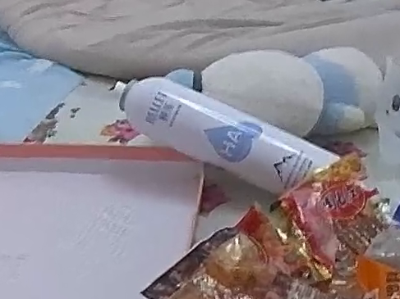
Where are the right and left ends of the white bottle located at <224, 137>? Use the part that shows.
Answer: <325, 184> and <122, 93>
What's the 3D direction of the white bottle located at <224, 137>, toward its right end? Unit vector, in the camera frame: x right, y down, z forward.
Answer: x=0.89, y=0.41, z=-0.19
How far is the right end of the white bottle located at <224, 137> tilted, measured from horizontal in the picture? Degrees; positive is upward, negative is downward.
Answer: -24
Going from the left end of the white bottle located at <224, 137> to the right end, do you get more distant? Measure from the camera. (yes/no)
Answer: No.
